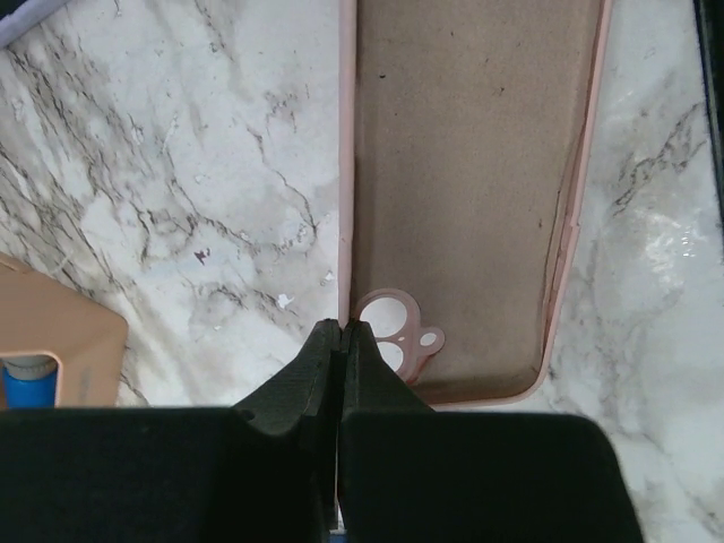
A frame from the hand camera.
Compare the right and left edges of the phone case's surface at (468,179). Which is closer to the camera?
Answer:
left
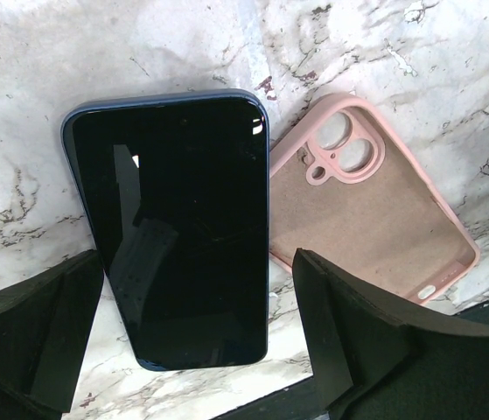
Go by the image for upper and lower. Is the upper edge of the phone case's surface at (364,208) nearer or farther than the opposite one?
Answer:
nearer
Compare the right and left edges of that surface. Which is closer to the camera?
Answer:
left
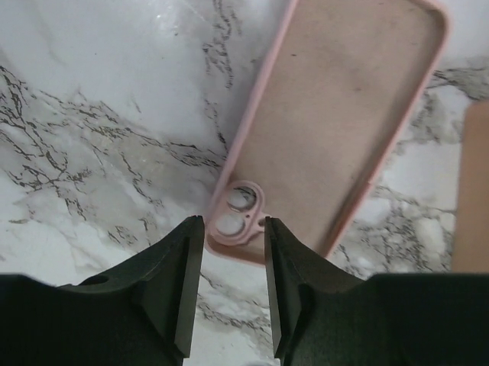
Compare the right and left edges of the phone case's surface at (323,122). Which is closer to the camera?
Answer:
left
